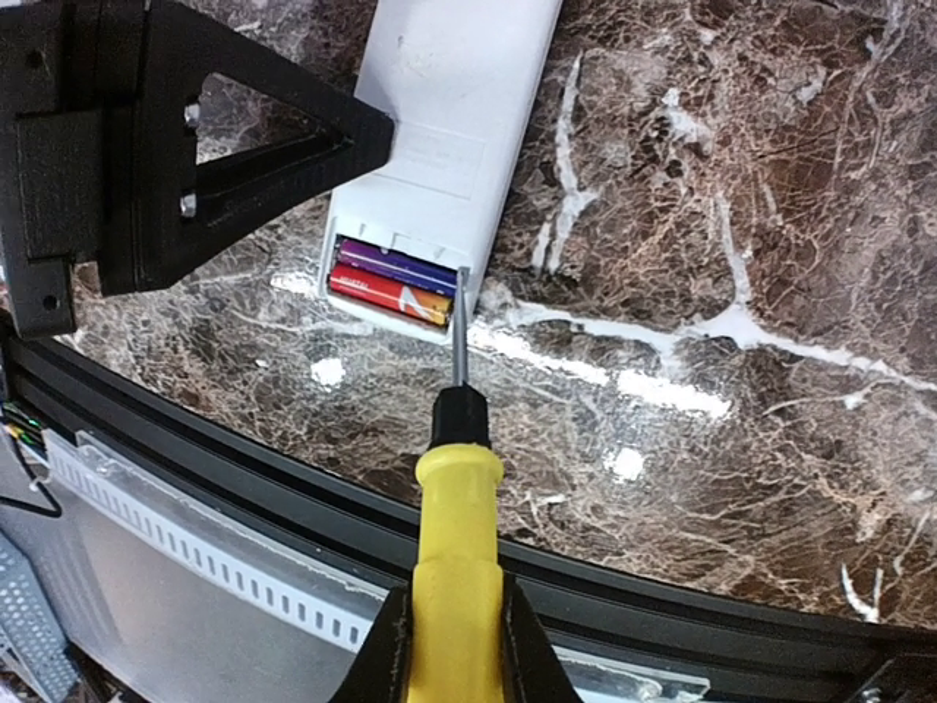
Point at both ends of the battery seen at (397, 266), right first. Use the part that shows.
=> (457, 286) and (338, 248)
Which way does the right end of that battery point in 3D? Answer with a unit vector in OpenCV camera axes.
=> [0.93, 0.33, -0.13]
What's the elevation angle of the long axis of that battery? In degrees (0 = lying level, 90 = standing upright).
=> 0°
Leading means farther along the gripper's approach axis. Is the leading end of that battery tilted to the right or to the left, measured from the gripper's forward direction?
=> to the left
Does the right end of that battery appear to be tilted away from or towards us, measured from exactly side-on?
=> towards us
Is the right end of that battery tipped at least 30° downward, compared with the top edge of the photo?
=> no
